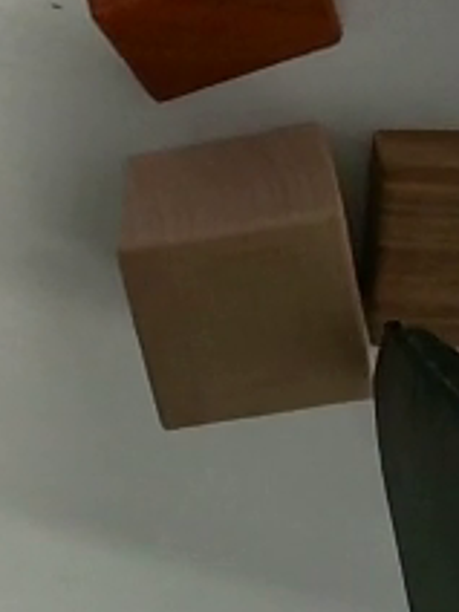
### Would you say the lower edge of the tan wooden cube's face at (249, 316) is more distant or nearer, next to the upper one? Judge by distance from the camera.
more distant

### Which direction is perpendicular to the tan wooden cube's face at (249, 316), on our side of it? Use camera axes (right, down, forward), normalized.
x=0.03, y=0.45, z=-0.89

